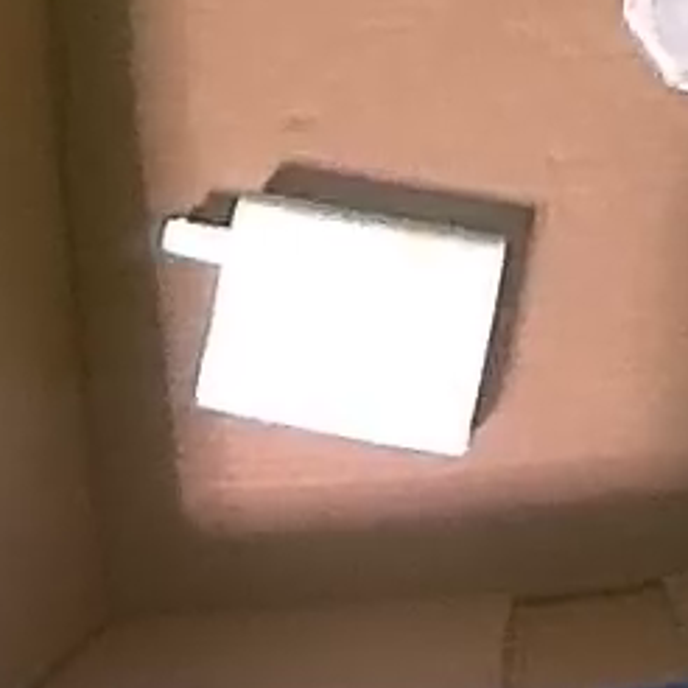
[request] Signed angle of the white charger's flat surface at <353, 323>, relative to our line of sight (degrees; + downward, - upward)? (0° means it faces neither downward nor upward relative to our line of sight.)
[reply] 6
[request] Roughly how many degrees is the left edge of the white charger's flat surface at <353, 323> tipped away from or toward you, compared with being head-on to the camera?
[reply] 6° away.
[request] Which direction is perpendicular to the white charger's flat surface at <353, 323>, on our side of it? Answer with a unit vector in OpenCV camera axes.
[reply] x=-0.11, y=0.12, z=-0.99
